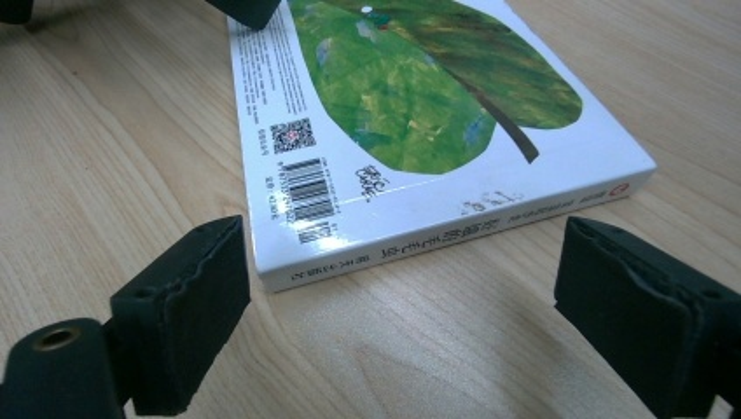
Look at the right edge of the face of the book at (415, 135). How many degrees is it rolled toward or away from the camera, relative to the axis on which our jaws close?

toward by 4 degrees

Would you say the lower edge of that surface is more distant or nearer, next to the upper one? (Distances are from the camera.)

nearer

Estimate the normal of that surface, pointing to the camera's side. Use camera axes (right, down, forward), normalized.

x=-0.06, y=-0.52, z=-0.85

